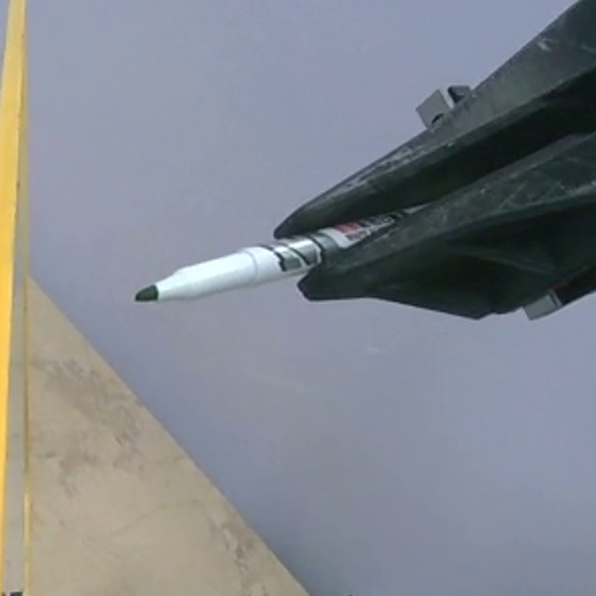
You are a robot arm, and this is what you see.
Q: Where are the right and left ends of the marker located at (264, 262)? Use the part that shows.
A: (408, 219) and (135, 300)
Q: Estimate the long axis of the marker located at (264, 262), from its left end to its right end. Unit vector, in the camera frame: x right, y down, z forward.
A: [0.70, -0.21, 0.69]
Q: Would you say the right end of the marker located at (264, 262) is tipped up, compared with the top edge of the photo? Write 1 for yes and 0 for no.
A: 1
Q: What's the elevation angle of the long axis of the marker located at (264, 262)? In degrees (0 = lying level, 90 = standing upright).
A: 32°
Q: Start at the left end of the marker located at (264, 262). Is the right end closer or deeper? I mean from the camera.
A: deeper
